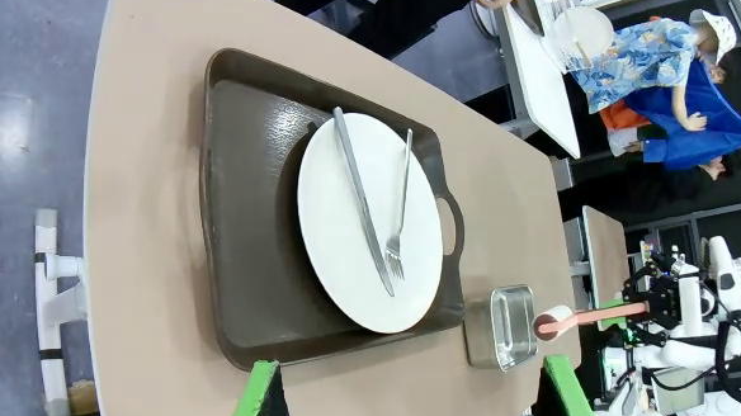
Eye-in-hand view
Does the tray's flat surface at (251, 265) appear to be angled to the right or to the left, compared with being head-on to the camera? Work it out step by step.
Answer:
Normal (right, down, forward): [0.71, -0.20, -0.67]
Result: Right.
